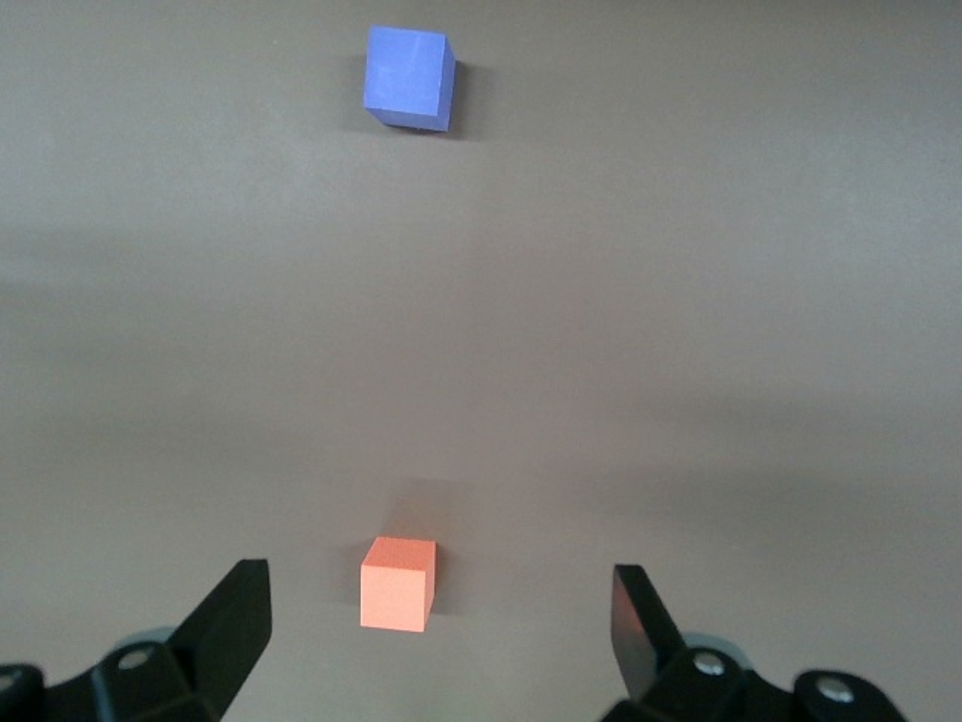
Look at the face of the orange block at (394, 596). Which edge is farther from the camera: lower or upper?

The lower edge

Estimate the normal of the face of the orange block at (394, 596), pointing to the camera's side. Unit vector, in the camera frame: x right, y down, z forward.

x=-0.06, y=0.14, z=-0.99

